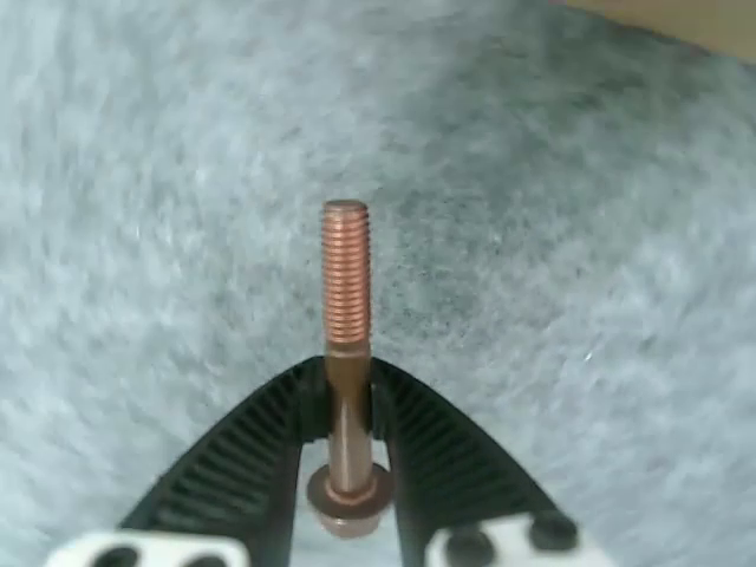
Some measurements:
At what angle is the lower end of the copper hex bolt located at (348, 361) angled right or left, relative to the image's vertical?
right by 1 deg

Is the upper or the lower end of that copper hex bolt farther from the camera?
lower

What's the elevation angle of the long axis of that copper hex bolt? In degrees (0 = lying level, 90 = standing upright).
7 deg

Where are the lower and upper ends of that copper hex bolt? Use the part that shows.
(352, 537) and (344, 201)

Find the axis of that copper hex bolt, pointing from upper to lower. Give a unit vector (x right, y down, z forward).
[0.01, 0.96, 0.27]

